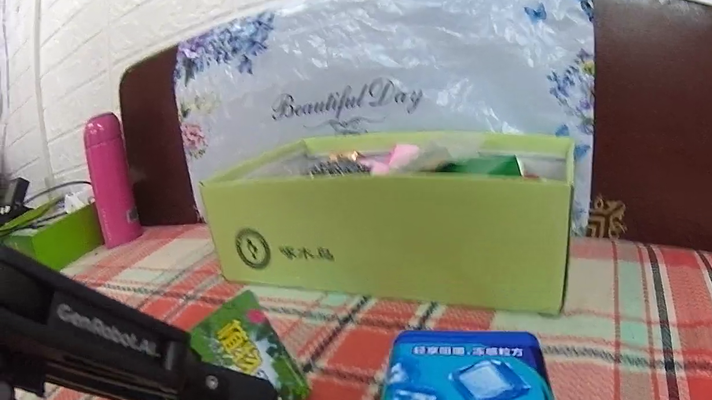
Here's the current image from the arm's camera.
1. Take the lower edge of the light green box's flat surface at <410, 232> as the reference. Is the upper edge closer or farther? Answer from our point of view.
closer
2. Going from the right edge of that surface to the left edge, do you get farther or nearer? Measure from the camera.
farther
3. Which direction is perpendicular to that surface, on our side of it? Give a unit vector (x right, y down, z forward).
(-0.44, 0.34, -0.83)
